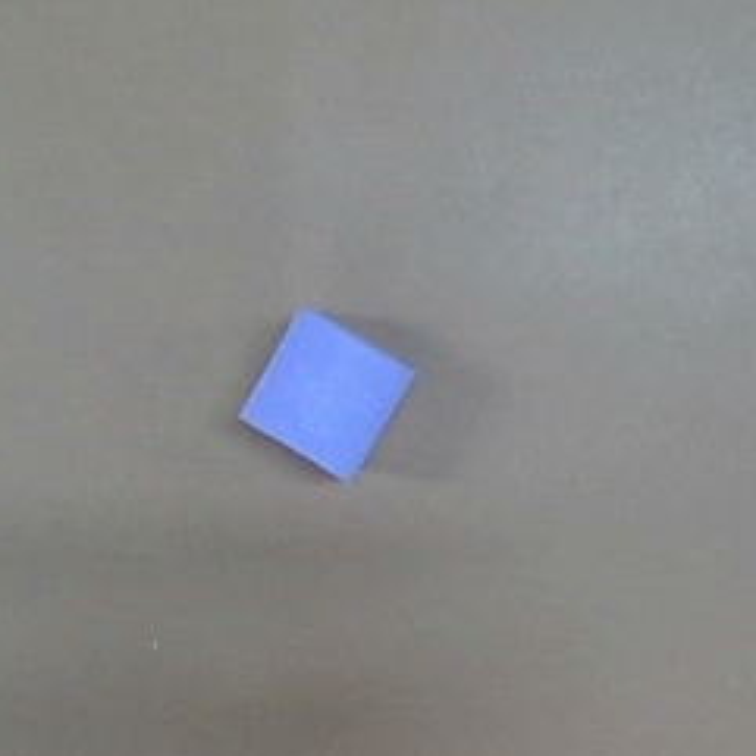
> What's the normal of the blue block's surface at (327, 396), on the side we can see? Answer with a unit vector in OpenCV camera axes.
x=-0.10, y=0.02, z=-1.00
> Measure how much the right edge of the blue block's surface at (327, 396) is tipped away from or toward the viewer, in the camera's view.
toward by 8 degrees
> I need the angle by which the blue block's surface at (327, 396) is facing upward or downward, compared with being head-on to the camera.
down by 2 degrees
